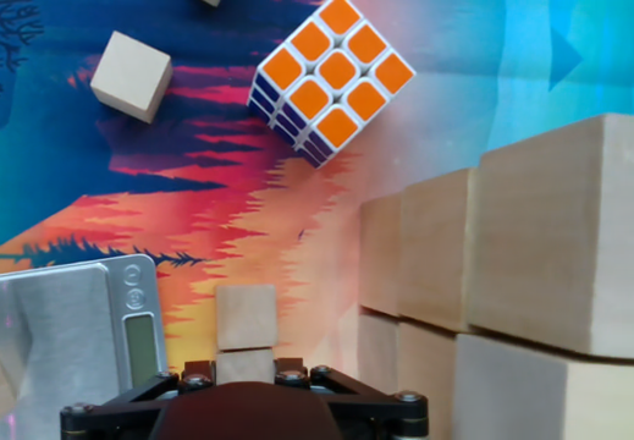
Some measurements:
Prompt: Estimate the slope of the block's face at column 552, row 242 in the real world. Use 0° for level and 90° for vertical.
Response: 89 degrees

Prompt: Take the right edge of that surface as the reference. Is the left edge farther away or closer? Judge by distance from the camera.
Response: farther away

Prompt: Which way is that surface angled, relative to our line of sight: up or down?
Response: up

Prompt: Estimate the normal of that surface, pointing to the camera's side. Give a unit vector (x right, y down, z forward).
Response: (-0.97, -0.09, -0.23)

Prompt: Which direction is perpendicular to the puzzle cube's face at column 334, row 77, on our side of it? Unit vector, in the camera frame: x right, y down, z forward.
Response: (0.22, -0.06, -0.97)

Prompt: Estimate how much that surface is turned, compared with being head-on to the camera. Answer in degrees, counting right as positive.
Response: 15

